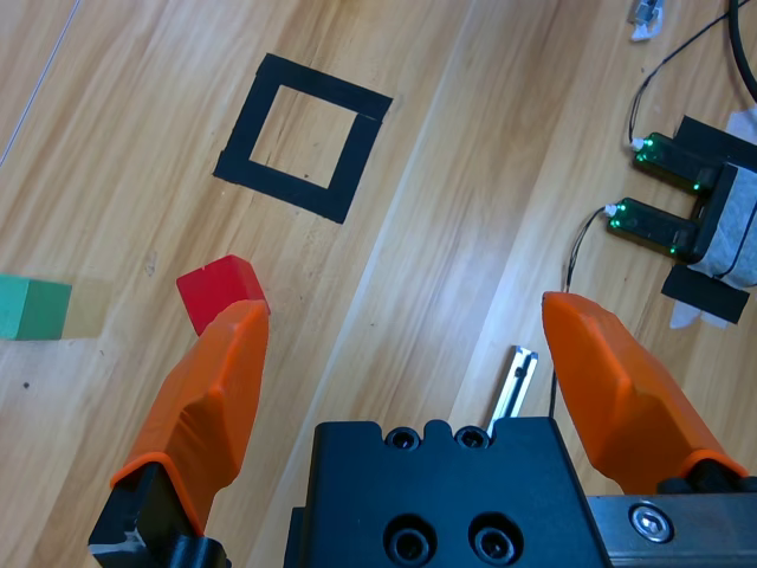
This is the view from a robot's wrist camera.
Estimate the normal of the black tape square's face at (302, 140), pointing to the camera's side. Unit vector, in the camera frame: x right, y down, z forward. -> (-0.02, -0.11, -0.99)
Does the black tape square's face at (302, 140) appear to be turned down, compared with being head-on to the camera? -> No
